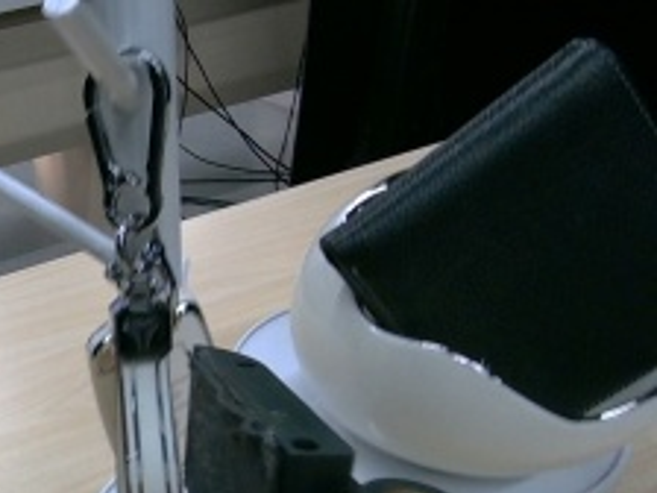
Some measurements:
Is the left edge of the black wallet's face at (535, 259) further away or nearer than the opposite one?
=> nearer
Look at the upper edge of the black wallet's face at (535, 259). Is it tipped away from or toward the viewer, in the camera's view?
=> toward the viewer
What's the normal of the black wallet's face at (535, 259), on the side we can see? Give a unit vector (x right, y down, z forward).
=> (0.33, 0.16, -0.93)
